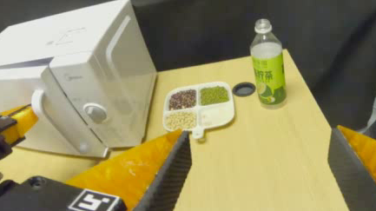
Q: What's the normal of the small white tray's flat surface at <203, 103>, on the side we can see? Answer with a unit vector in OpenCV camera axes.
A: (-0.28, -0.70, -0.66)
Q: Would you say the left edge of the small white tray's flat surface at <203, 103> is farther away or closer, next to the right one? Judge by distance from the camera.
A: Farther away.
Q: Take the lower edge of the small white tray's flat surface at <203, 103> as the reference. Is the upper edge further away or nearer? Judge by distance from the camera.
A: Further away.
